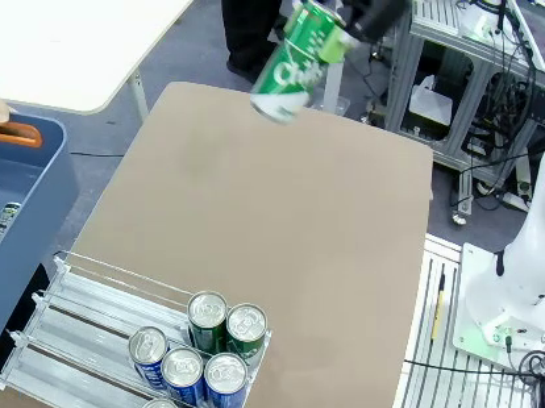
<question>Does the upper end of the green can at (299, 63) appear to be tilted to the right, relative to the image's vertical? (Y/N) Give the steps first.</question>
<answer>Ends: upper (333, 13); lower (264, 115)
Result: Y</answer>
